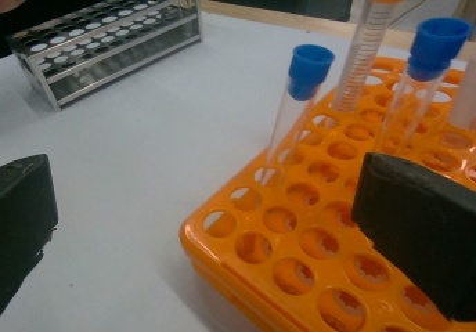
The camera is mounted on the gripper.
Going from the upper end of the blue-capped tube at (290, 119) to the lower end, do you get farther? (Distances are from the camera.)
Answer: Yes.
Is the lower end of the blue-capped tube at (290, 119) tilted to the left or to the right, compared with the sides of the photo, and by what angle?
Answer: Left by 19°.
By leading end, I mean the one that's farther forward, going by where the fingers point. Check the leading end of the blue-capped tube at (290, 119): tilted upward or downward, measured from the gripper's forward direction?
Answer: Down.
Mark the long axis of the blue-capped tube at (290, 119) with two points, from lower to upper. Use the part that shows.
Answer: (267, 186) and (316, 45)
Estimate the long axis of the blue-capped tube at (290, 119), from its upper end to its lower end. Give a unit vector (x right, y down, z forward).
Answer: [-0.13, 0.64, 0.76]
